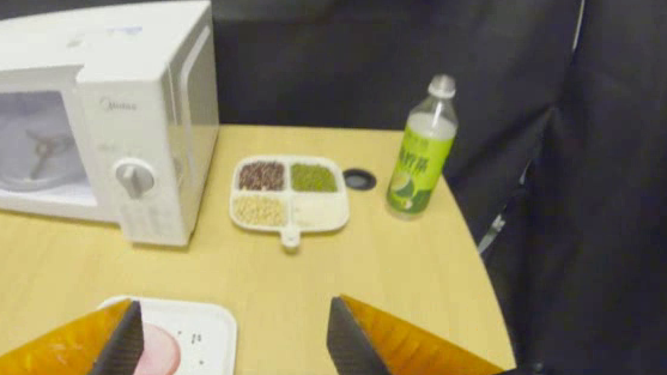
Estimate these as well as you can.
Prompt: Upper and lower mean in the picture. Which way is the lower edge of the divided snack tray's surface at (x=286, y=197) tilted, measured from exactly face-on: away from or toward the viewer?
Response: Toward

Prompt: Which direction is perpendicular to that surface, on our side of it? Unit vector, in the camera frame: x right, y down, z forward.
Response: x=0.14, y=-0.78, z=-0.62

